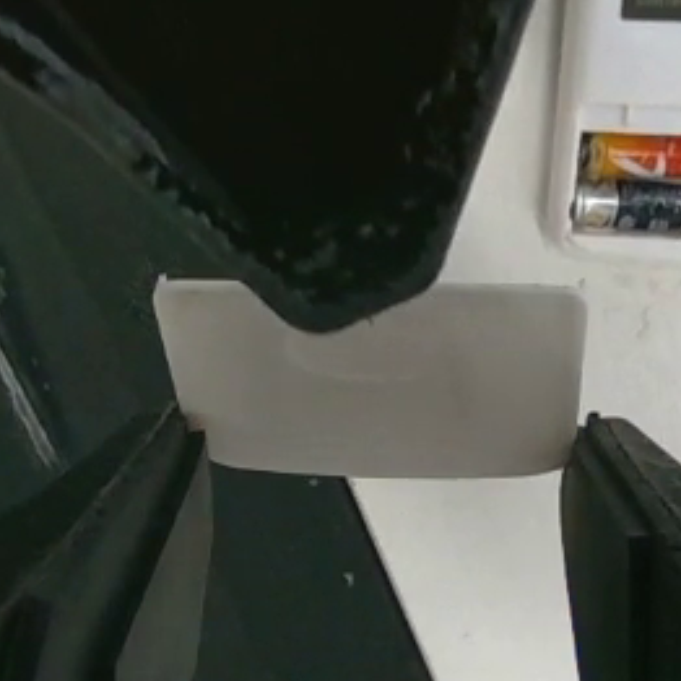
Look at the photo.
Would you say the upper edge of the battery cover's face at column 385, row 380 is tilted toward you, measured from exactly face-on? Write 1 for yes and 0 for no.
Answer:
1
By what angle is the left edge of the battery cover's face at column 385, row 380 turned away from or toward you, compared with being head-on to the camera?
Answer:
0°
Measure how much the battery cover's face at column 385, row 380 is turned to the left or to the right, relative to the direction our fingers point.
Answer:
right by 1°
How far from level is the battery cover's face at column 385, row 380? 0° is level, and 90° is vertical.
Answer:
5°
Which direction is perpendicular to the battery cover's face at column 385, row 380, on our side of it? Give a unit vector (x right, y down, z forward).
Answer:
x=-0.04, y=0.48, z=-0.88
